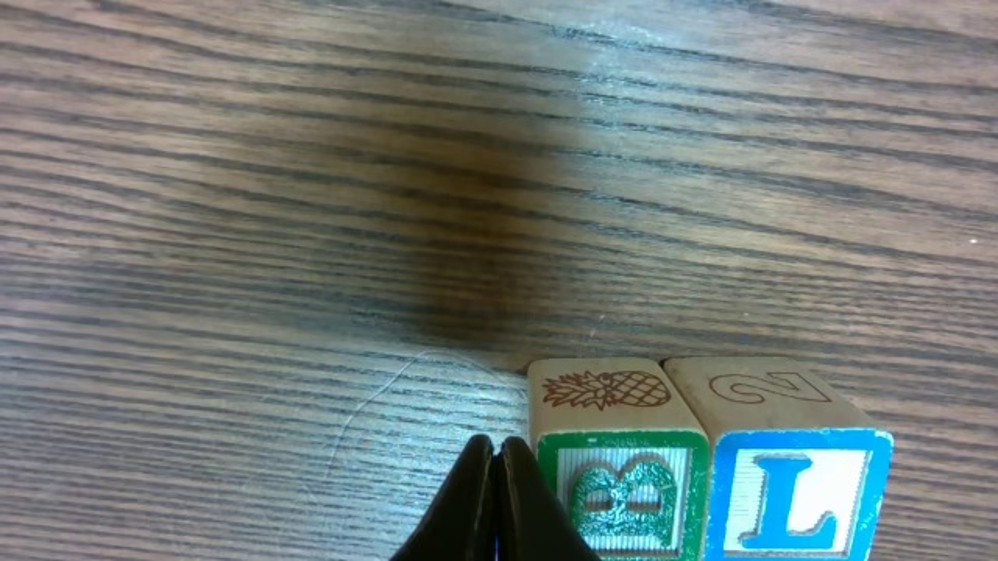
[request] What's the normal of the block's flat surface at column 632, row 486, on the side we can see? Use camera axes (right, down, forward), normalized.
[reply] [-0.02, 0.18, -0.98]
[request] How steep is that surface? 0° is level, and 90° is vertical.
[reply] 5 degrees
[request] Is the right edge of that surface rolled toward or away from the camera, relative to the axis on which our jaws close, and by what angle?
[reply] Toward by 1 degree
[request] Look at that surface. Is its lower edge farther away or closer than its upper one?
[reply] Farther away
